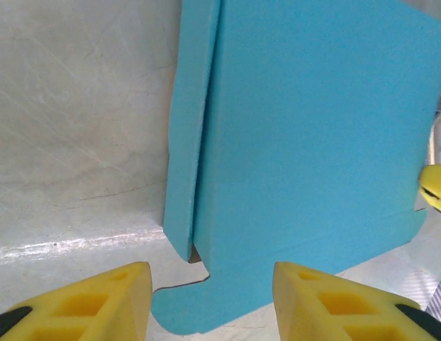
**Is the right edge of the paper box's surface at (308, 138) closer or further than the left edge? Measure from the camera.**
Further.

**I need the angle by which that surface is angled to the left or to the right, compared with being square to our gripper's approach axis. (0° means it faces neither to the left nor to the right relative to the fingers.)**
32° right.

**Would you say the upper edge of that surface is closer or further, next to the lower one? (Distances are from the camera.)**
Closer.

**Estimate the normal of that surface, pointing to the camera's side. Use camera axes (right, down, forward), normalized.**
(0.55, 0.21, -0.81)

